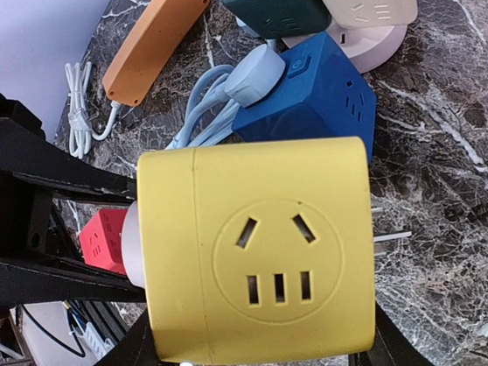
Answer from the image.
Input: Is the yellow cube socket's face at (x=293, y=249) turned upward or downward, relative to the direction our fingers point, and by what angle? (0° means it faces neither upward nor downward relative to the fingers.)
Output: 35° upward.
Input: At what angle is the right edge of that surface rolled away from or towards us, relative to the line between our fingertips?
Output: 2° away from us.
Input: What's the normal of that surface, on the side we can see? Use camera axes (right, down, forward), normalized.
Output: x=-0.06, y=-0.07, z=-1.00
